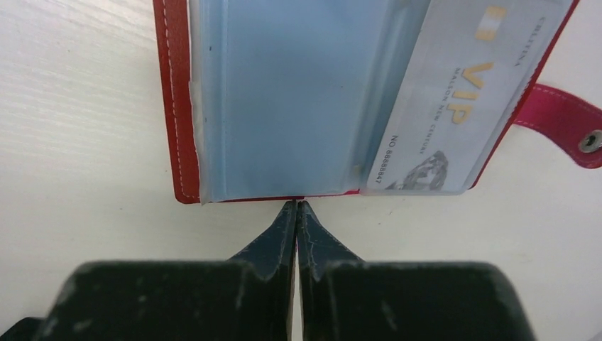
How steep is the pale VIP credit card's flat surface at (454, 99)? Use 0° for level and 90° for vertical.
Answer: 2°
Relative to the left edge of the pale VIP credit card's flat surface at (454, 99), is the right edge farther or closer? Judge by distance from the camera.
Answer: Farther
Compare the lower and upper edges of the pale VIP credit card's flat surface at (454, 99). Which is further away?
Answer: The lower edge
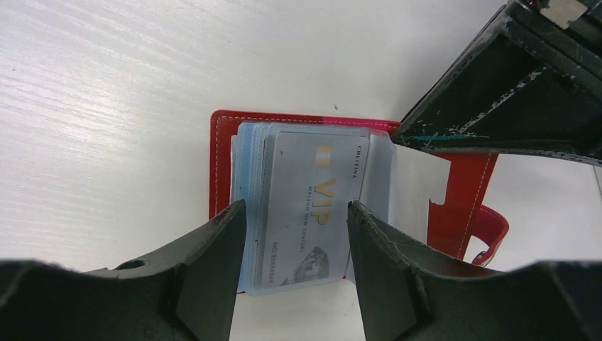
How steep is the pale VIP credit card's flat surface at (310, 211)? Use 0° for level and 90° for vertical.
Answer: 3°
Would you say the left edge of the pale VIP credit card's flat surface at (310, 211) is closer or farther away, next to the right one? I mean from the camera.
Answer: Closer
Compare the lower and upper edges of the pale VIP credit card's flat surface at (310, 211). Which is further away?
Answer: The lower edge
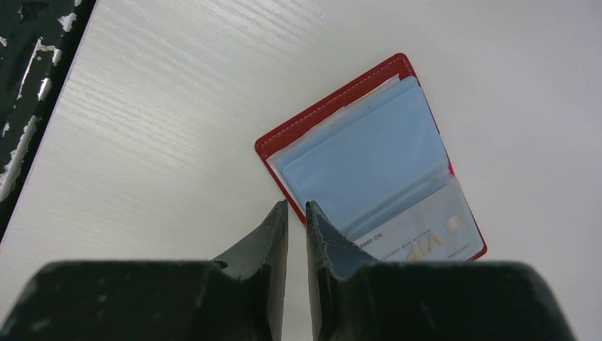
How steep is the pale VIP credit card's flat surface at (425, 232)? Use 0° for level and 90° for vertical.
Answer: 7°
